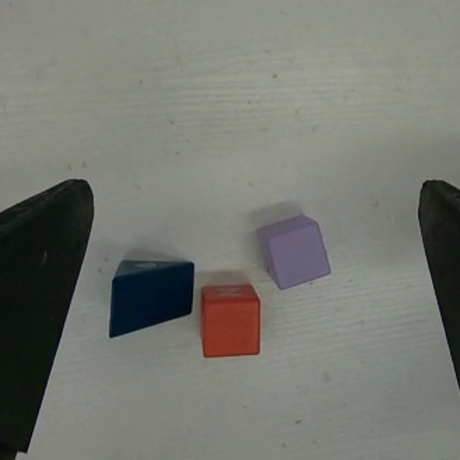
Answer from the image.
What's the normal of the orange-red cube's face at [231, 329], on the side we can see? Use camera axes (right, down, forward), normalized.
[0.08, 0.18, -0.98]
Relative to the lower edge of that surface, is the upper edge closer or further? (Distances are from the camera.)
closer
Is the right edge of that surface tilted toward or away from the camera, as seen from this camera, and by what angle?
5 degrees away
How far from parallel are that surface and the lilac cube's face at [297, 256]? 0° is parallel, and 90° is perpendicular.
1 degree
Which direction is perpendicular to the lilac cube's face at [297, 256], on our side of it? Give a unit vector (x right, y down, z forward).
[0.09, 0.17, -0.98]
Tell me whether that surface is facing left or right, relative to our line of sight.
right
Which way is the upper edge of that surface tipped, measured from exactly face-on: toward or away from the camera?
toward
